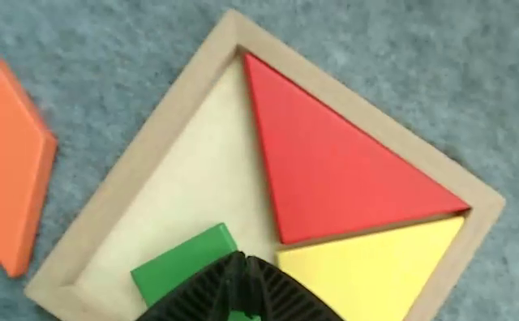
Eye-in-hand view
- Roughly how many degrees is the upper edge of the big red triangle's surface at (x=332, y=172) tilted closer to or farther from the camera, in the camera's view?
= Farther from the camera by 7°
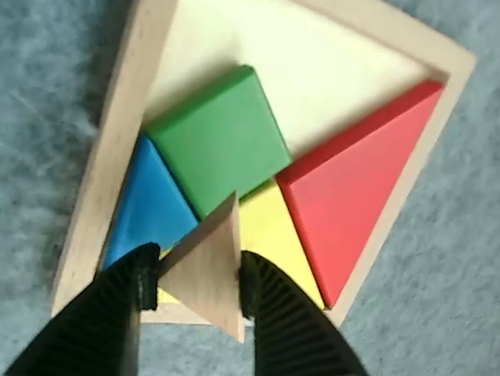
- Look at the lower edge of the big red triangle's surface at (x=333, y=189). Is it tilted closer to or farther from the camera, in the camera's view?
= Farther from the camera
